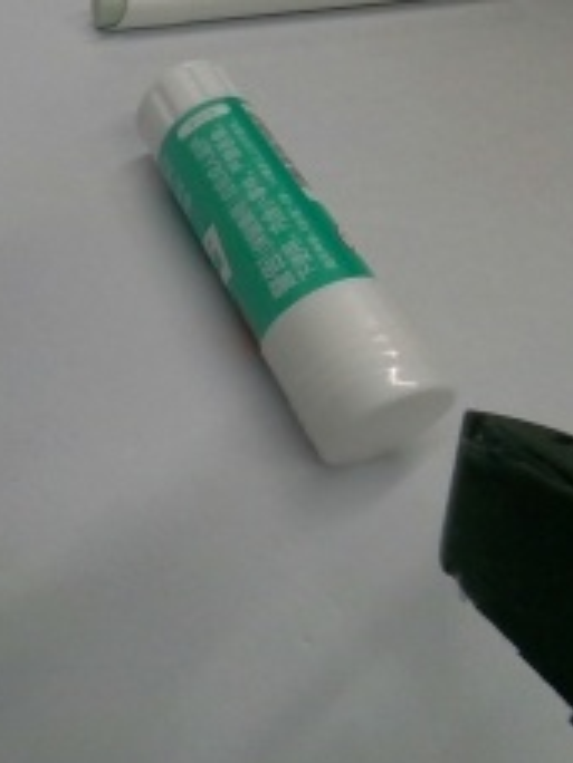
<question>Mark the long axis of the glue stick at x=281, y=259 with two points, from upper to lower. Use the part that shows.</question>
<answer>x=169, y=69 and x=391, y=449</answer>
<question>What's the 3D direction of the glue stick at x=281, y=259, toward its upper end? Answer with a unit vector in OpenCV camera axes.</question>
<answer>[-0.42, -0.83, 0.38]</answer>
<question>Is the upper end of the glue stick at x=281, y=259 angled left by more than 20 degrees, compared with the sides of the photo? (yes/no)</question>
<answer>yes</answer>
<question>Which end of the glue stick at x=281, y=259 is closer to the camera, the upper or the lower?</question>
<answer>lower</answer>
